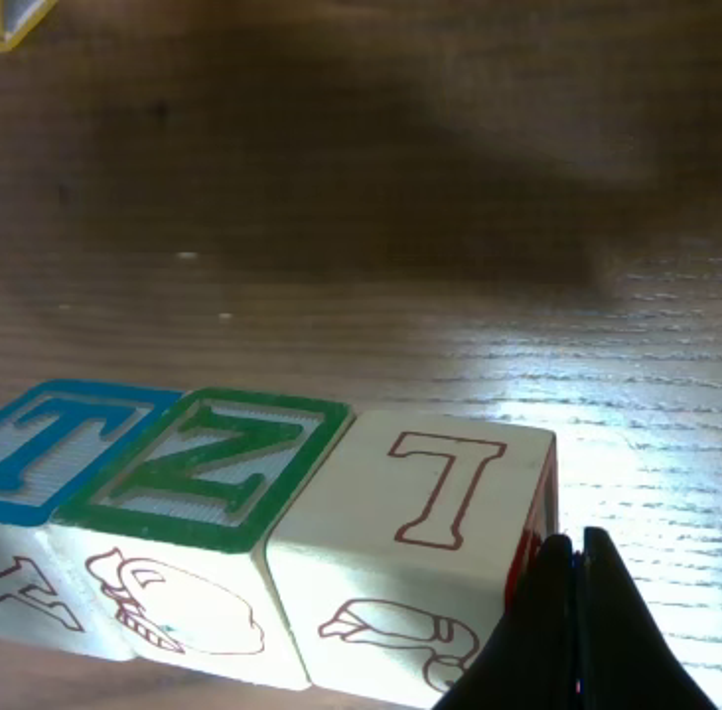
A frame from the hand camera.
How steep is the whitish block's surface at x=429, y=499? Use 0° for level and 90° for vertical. 69°
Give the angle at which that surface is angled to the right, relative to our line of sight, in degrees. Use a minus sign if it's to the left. -10
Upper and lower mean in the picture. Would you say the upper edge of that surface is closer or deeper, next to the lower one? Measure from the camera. deeper
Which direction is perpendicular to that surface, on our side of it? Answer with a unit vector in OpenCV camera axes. x=-0.17, y=-0.81, z=-0.57
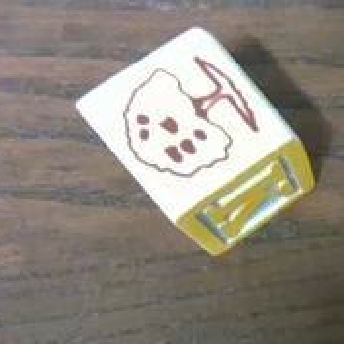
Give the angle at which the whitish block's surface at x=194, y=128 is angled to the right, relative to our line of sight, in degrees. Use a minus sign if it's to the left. -17
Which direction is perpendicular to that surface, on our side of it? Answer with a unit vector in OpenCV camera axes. x=-0.31, y=-0.34, z=-0.89
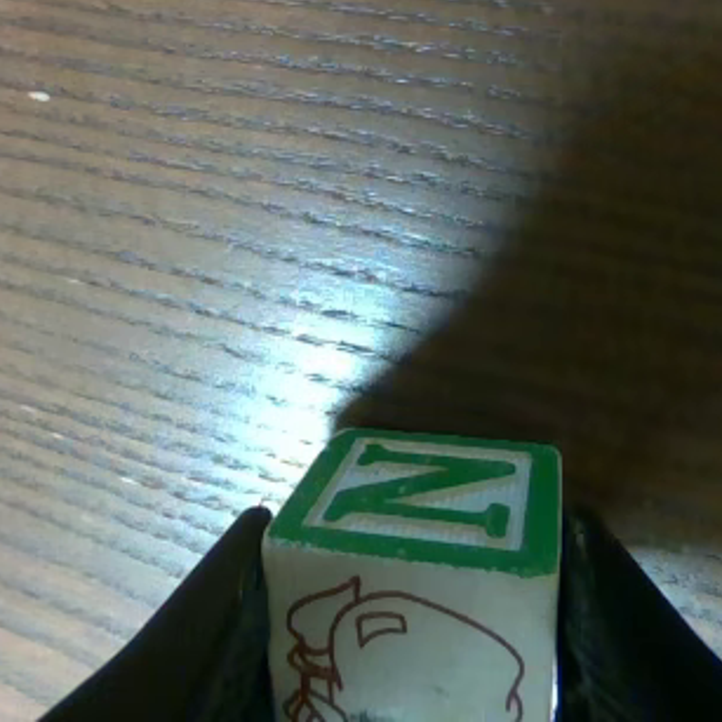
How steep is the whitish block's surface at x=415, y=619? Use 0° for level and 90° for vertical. 4°
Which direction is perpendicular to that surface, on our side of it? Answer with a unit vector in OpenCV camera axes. x=-0.26, y=0.29, z=-0.92
